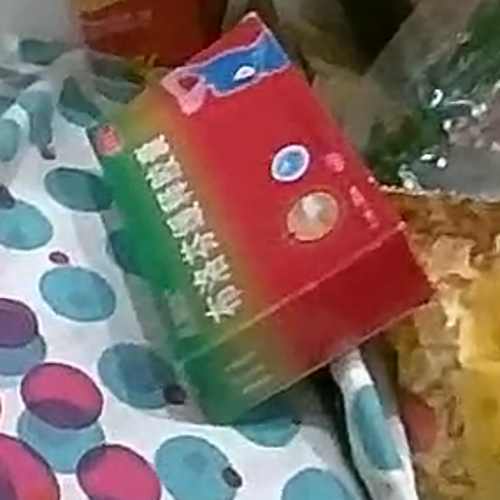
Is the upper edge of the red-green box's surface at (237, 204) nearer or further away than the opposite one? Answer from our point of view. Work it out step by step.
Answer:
Normal (right, down, forward): [-0.39, -0.59, -0.70]
Result: further away
